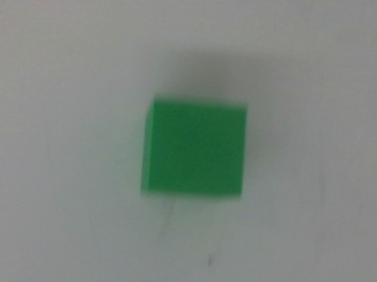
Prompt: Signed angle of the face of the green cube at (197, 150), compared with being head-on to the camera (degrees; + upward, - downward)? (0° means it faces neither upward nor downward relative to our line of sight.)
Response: 7

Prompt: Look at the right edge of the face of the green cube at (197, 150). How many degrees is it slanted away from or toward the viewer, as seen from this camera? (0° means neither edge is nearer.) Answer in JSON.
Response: {"direction": "away", "degrees": 10}

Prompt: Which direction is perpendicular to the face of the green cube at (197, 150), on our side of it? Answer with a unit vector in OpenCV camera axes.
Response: [0.15, -0.14, -0.98]

